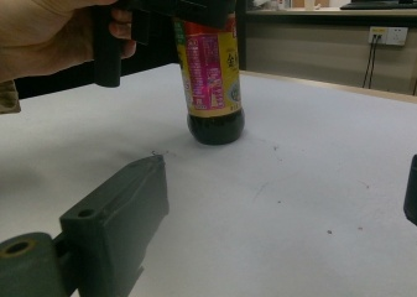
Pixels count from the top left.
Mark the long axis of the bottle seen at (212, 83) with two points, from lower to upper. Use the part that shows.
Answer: (218, 144) and (204, 16)
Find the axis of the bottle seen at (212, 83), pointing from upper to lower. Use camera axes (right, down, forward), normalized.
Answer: x=0.11, y=0.87, z=0.47
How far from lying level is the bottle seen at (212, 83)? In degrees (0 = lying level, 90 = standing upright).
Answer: 89°
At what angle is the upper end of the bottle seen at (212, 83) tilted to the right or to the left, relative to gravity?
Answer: Right by 1°
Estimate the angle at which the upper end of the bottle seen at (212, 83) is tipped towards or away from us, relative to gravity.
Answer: 0°
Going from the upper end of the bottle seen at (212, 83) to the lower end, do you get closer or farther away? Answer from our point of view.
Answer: Farther away
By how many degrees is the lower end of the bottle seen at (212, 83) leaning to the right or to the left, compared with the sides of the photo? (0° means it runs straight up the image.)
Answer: Right by 6°
